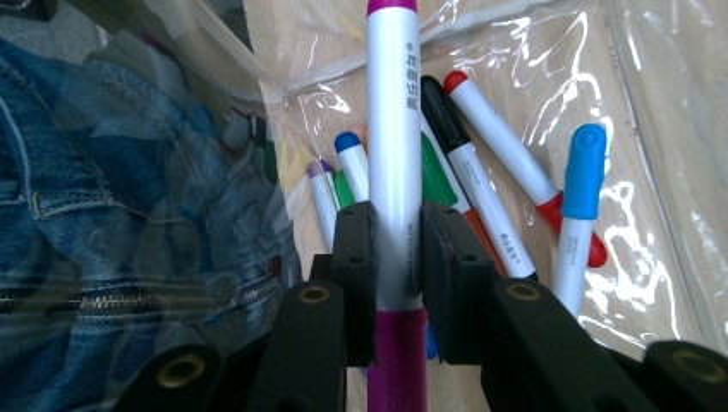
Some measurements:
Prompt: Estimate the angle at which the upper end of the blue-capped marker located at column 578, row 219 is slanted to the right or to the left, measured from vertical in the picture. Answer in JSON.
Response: {"direction": "right", "degrees": 8}

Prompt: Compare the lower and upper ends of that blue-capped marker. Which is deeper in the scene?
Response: Lower

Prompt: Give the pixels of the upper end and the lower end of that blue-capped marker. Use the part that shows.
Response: column 591, row 124 and column 565, row 313

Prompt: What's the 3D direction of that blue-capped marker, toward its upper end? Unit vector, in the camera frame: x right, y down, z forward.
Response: [0.04, -0.99, -0.16]

